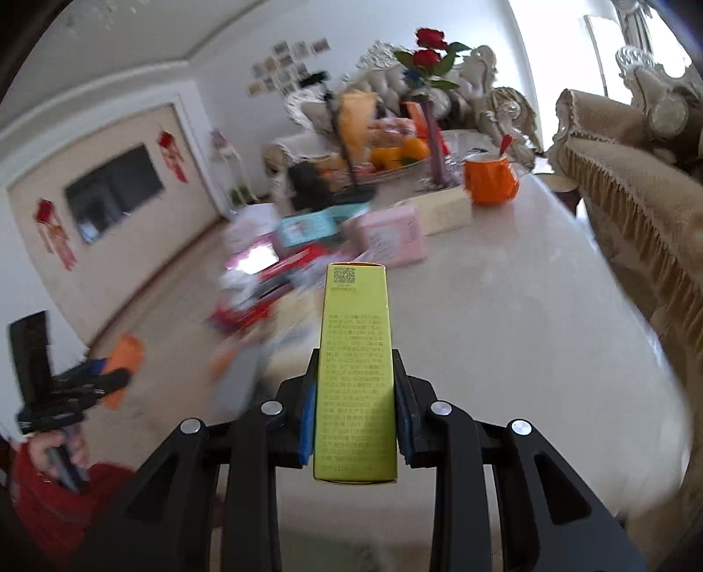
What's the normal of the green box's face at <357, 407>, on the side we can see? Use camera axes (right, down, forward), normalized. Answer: x=-0.02, y=-0.61, z=-0.79
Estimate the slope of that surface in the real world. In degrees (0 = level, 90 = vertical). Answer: 23°.
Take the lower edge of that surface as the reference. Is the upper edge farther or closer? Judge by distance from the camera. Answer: Farther.
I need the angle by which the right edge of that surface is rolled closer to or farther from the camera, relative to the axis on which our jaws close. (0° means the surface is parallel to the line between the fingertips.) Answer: 0°.
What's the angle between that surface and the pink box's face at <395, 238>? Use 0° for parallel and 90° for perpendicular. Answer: 69°.
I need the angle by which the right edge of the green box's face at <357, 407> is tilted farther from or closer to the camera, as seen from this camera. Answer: 0°.
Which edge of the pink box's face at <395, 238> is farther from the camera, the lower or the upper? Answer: Lower.
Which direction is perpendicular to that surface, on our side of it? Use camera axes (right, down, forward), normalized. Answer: x=-0.12, y=0.52, z=-0.85
